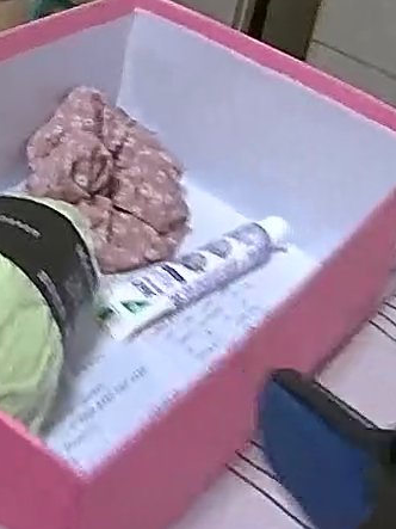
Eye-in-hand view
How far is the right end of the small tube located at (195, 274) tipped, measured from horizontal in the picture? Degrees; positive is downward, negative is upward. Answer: -27
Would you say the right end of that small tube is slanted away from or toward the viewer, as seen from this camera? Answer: away
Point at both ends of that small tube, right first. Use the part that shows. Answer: (289, 225) and (99, 322)
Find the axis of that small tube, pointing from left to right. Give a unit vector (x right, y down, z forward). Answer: [0.76, -0.38, 0.53]
